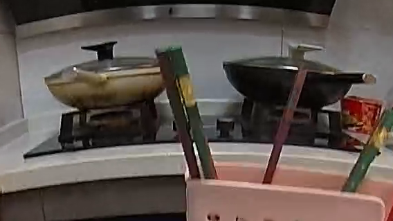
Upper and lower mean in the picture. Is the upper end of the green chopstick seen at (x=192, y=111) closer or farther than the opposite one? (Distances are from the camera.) Closer.
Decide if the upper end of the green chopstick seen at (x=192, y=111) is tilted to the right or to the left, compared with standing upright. Left.
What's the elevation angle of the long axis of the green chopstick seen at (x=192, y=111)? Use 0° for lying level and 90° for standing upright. 70 degrees.
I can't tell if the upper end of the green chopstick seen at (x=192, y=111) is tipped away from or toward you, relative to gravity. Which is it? Toward.
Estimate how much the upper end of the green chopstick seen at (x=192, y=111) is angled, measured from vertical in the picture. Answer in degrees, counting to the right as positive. -15
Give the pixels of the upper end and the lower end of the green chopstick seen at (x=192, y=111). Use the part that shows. (x=173, y=45) and (x=210, y=179)
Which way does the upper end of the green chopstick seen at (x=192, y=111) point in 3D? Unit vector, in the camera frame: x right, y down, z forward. x=-0.22, y=-0.91, z=-0.35
